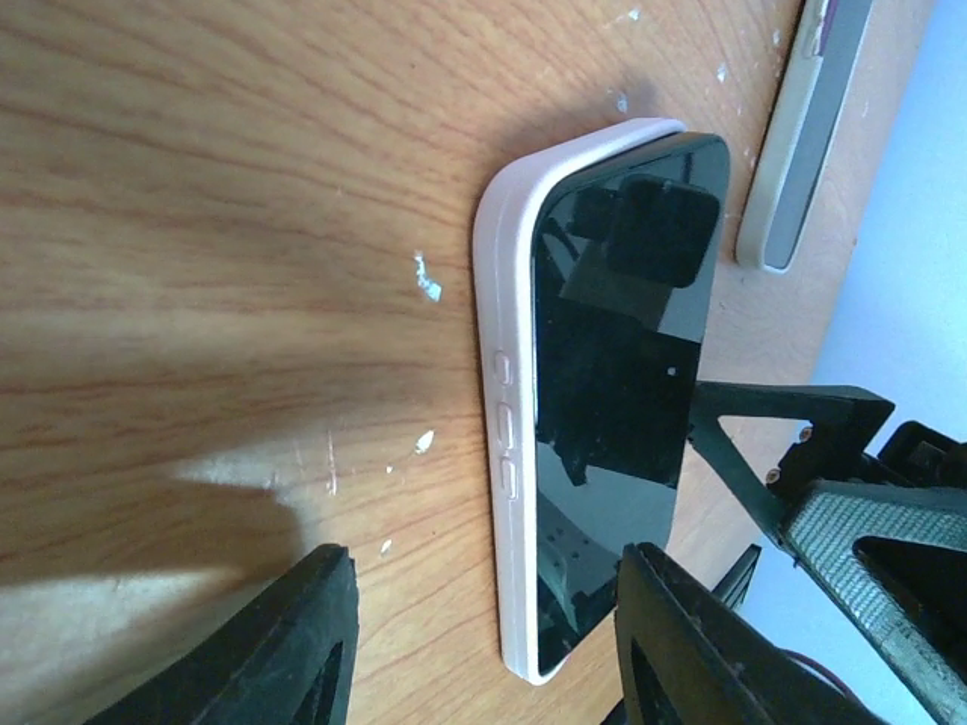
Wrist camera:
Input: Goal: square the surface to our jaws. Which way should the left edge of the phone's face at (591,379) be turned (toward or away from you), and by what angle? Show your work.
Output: Normal (right, down, forward): x=0.69, y=0.34, z=-0.64
Line between the fingertips: x=1.00, y=-0.01, z=-0.01
Result: turn it away from me by 44 degrees
